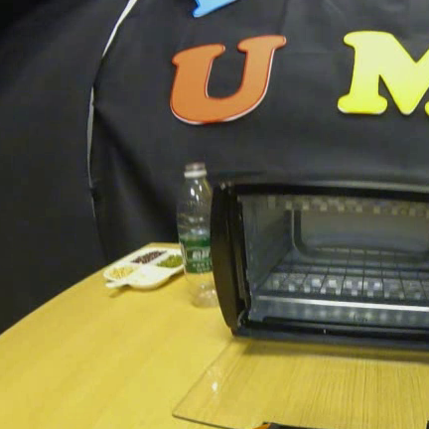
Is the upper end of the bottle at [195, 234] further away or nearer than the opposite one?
Nearer

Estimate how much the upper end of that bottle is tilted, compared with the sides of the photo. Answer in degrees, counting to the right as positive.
-3

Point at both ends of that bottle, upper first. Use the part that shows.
[194, 162] and [202, 307]

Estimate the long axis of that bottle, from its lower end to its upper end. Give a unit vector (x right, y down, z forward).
x=-0.04, y=-1.00, z=-0.07

